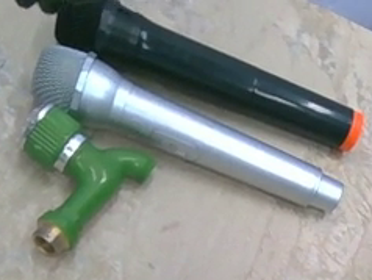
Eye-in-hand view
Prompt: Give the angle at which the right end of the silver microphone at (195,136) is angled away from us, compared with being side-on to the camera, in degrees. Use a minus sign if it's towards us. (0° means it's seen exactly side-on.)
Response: 7

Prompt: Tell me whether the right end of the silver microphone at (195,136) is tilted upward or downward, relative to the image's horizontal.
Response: Downward

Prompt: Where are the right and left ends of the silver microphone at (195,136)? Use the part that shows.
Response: (340,201) and (36,66)

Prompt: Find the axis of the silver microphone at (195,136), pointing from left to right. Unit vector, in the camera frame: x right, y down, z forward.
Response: [0.92, 0.37, 0.10]

